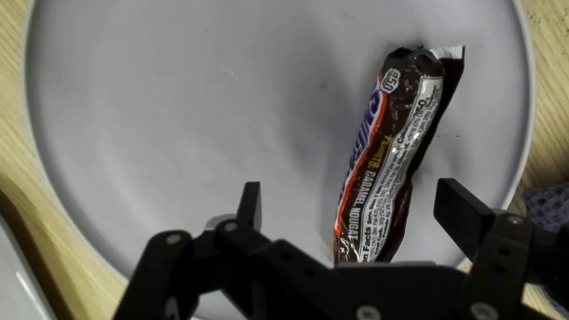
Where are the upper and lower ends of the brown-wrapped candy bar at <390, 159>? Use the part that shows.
<430, 39> and <353, 271>

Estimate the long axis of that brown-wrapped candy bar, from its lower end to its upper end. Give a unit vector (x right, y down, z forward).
x=0.19, y=-0.91, z=-0.36

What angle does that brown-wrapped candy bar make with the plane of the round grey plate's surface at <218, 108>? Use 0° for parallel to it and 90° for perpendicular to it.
1 degree.

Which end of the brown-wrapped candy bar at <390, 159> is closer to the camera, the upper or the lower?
Upper.

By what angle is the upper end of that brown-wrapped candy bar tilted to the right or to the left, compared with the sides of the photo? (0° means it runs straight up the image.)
Right by 18 degrees.

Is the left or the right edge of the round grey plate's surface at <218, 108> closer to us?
Right.

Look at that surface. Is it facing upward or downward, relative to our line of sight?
Down.

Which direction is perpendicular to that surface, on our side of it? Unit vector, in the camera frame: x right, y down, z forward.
x=-0.12, y=0.33, z=-0.94

